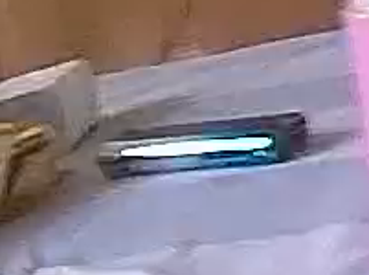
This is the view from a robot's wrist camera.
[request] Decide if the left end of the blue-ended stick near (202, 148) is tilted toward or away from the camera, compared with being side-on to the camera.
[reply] Away
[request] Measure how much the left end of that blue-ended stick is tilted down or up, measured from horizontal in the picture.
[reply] Down by 6 degrees
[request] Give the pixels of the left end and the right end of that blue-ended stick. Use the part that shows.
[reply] (96, 159) and (309, 138)
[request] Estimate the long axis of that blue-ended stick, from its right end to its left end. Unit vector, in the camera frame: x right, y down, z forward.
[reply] [-0.75, 0.06, 0.66]
